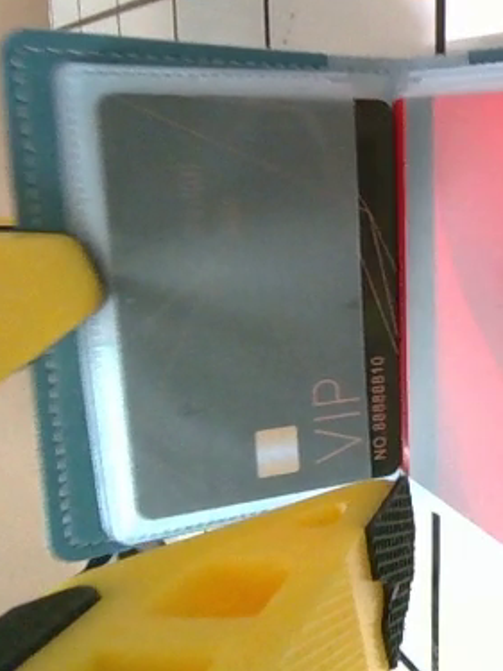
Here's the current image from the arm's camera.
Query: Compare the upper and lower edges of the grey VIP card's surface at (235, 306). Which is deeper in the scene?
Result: the lower edge
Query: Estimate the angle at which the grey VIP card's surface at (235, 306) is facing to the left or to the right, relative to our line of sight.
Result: to the right by 3 deg
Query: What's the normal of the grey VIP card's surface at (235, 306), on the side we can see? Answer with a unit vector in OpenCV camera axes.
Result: x=0.07, y=0.25, z=-0.96
